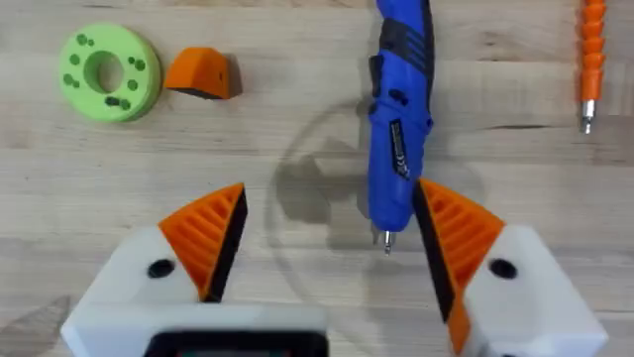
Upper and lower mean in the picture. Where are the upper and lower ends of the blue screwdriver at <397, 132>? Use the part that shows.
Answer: <408, 0> and <387, 253>
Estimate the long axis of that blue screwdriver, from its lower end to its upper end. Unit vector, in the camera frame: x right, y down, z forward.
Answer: x=0.07, y=-1.00, z=-0.07
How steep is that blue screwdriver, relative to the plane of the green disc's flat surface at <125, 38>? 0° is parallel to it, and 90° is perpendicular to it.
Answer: 2 degrees
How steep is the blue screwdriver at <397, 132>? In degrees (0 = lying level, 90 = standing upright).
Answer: 3 degrees
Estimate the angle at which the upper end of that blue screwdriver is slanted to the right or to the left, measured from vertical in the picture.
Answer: 5 degrees right
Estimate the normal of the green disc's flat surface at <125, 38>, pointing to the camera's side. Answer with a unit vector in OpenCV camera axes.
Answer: x=-0.07, y=0.11, z=-0.99
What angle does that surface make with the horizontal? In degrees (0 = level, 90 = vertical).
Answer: 1 degree
